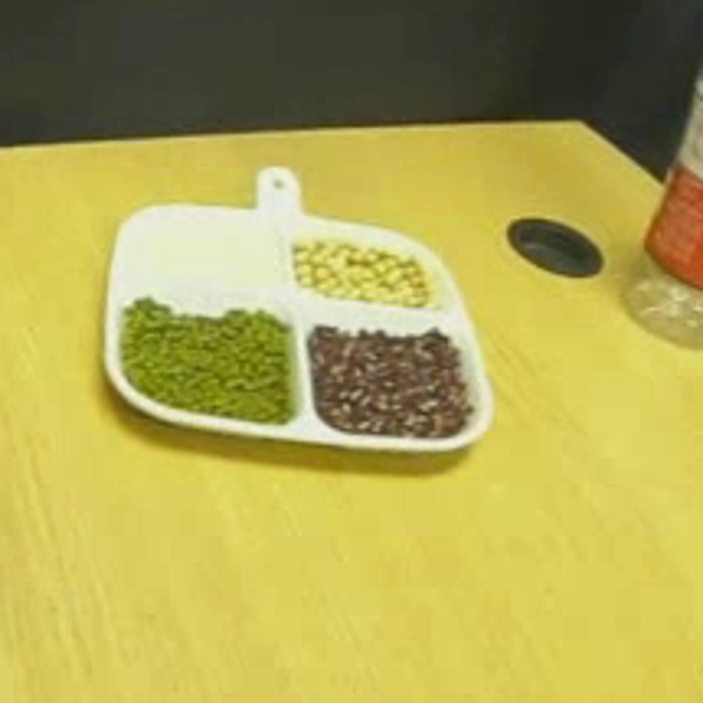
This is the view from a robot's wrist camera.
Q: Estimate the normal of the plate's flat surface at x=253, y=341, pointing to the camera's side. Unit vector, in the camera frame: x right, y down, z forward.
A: x=0.24, y=-0.74, z=-0.63
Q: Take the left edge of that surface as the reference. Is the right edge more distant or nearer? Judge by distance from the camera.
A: more distant
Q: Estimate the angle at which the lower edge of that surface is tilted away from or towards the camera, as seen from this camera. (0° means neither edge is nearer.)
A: towards the camera by 49 degrees
